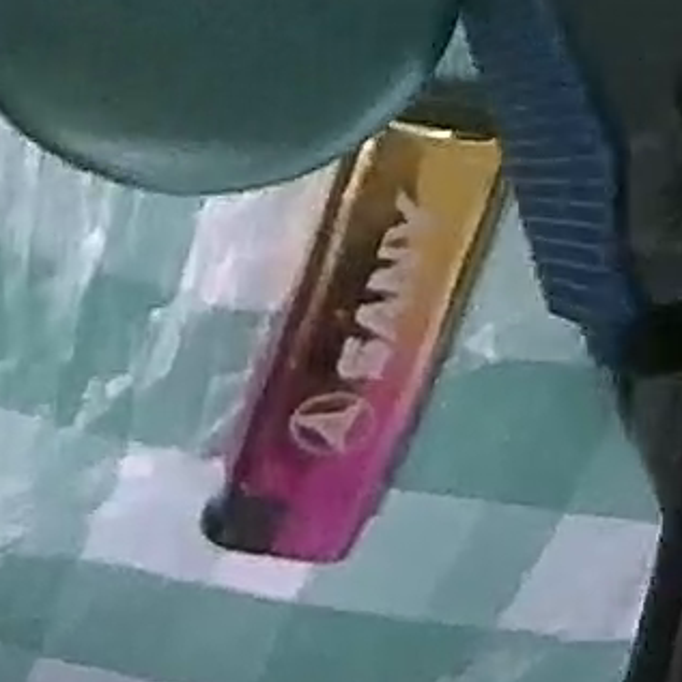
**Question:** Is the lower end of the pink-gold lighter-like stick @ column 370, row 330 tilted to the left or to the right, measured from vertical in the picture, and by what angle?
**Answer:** 23 degrees left

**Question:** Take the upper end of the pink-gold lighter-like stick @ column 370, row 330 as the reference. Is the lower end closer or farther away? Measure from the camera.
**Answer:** farther away

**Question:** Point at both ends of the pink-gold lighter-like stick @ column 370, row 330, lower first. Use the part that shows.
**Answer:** column 262, row 562 and column 466, row 90

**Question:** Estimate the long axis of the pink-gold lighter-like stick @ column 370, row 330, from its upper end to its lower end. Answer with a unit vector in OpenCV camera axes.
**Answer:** (-0.30, 0.80, 0.52)

